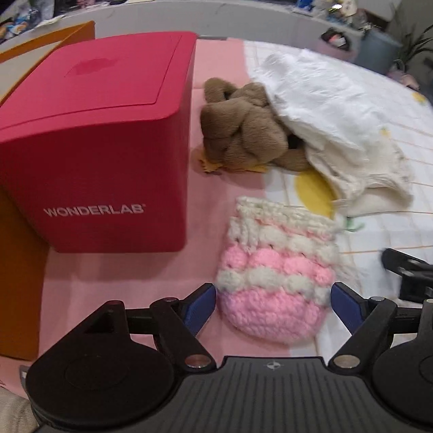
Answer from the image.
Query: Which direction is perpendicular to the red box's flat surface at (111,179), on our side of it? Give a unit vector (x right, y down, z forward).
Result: x=0.07, y=0.87, z=-0.48
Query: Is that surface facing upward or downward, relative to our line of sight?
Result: down
